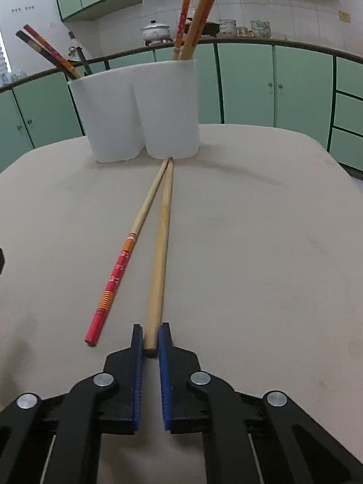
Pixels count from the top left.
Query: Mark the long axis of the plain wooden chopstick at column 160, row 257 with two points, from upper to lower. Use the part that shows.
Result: column 170, row 158 and column 149, row 356
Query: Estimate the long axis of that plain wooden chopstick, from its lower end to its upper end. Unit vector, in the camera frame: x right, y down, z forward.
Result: [0.02, -0.67, 0.74]
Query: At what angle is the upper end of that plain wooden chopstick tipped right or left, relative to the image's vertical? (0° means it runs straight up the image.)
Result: right by 6°
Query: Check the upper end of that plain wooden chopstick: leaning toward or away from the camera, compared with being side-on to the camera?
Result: away from the camera
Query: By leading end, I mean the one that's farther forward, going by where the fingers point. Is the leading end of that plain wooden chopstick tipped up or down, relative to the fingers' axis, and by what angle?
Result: up by 34°
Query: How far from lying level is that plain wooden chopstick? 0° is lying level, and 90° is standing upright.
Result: 1°
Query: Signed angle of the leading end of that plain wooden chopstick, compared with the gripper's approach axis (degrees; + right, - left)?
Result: 7
